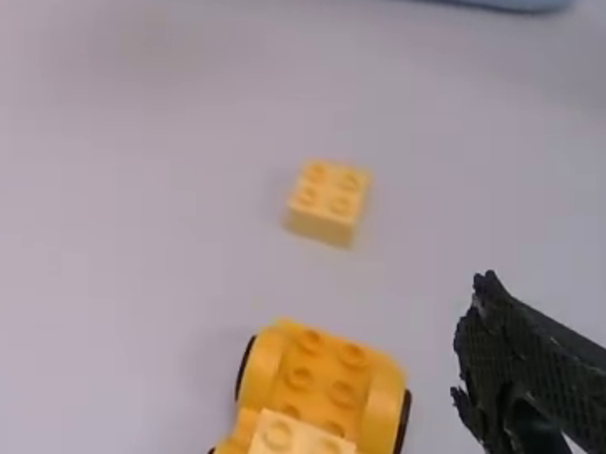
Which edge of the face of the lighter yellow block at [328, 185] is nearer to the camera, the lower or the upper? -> the lower edge
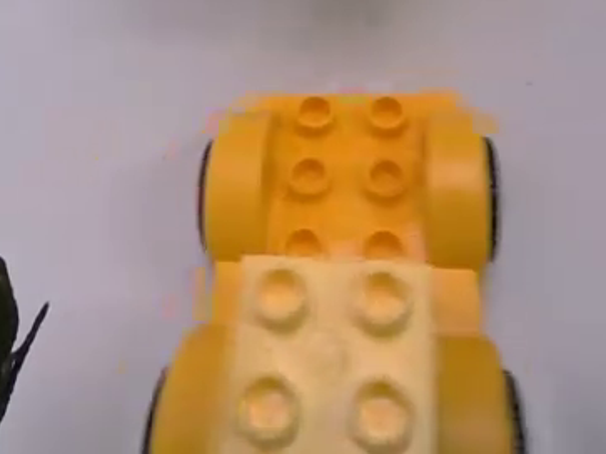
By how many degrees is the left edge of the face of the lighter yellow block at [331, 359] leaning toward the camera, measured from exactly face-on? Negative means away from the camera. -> -4
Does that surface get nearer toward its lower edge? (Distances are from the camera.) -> yep
